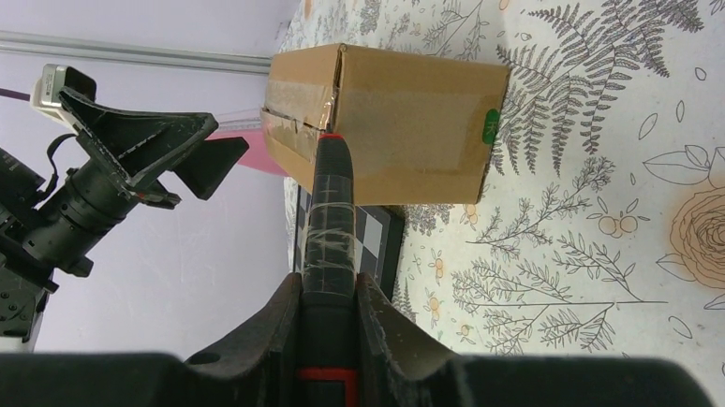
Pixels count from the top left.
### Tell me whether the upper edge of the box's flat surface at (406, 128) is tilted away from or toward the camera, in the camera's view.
toward the camera

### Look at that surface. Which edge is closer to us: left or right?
the left edge

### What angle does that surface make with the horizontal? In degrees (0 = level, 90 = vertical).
90°

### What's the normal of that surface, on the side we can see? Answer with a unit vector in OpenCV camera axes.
x=0.39, y=0.35, z=-0.85

